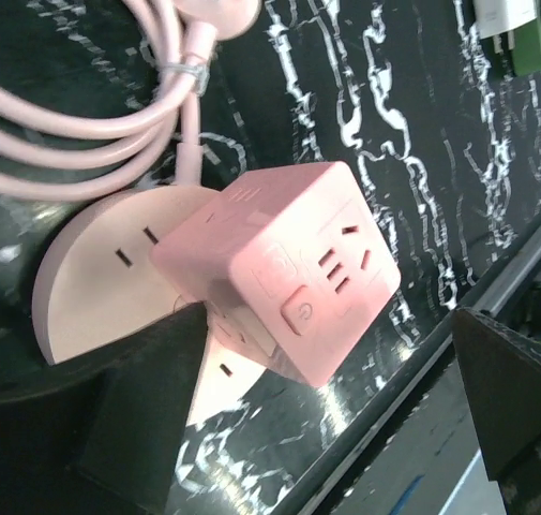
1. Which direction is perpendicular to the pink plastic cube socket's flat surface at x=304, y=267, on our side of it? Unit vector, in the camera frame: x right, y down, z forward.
[0.55, 0.03, -0.84]
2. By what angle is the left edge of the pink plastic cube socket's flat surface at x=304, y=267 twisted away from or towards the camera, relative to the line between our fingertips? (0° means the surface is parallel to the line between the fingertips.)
42 degrees towards
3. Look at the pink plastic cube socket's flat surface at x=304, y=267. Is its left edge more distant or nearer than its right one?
nearer
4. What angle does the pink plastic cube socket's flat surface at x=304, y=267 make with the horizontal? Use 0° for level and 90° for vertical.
3 degrees
